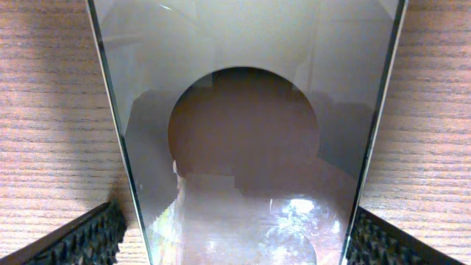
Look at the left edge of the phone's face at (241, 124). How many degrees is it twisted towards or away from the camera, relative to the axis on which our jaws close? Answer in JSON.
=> {"direction": "away", "degrees": 1}
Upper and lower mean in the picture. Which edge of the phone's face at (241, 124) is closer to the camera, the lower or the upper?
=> upper
